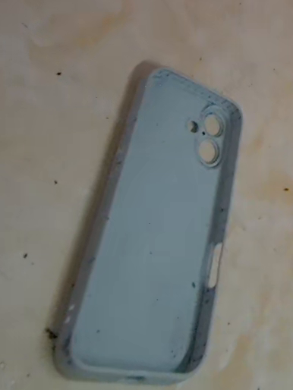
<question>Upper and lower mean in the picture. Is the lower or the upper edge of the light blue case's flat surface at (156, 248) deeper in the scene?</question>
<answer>Upper.</answer>
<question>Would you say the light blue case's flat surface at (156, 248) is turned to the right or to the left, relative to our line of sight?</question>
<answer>Right.</answer>
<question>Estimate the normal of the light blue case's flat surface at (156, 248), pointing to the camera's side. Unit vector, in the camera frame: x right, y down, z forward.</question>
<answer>[0.63, -0.27, -0.73]</answer>
